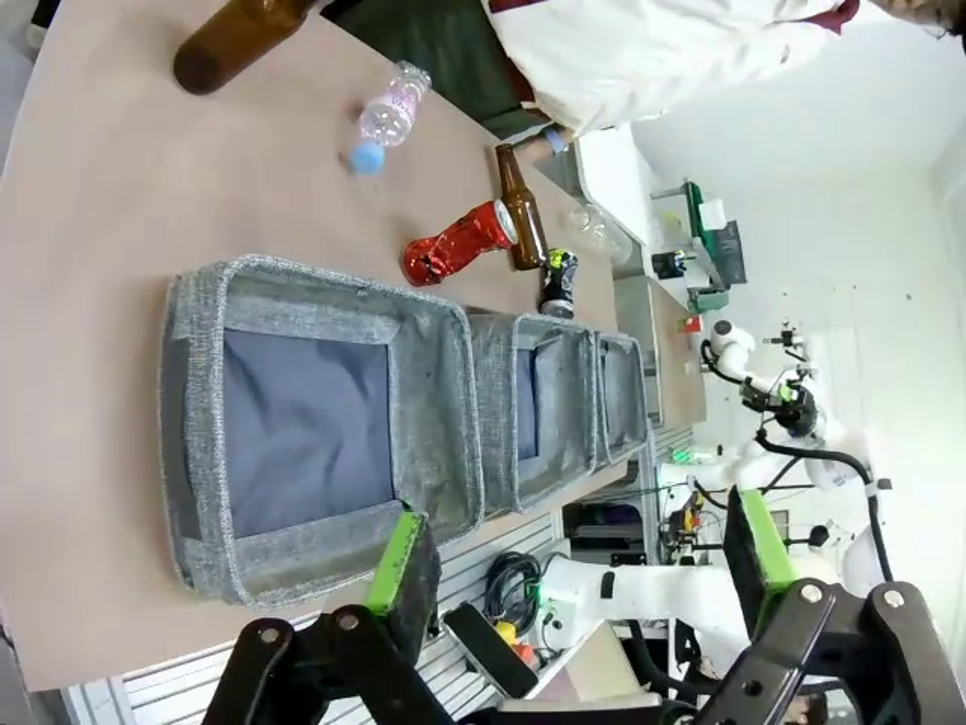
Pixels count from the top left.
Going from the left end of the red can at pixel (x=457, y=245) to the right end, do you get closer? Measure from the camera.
yes
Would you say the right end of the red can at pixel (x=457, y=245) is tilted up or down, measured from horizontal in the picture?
up
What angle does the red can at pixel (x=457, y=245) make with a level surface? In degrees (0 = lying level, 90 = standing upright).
77 deg
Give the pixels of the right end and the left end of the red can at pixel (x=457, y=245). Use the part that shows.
(x=510, y=217) and (x=405, y=274)
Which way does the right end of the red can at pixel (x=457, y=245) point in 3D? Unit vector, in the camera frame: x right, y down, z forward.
[0.81, -0.34, -0.48]
